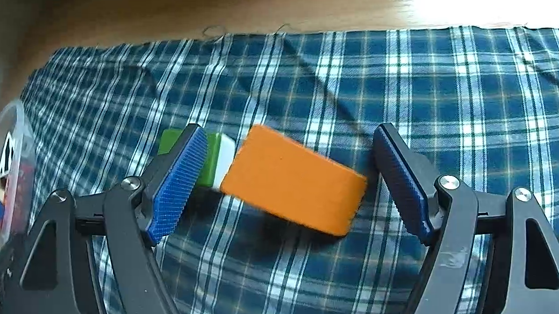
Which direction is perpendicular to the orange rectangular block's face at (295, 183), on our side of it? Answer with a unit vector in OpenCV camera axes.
x=0.34, y=0.03, z=-0.94
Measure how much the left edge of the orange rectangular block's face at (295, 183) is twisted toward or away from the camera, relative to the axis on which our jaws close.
toward by 22 degrees
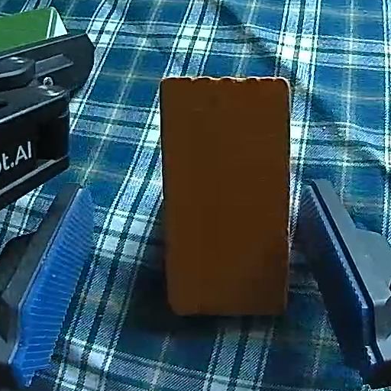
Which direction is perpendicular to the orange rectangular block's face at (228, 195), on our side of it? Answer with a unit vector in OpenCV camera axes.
x=-0.04, y=0.25, z=-0.97
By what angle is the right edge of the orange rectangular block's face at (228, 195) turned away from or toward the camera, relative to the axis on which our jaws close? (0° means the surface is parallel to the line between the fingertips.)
toward by 2 degrees
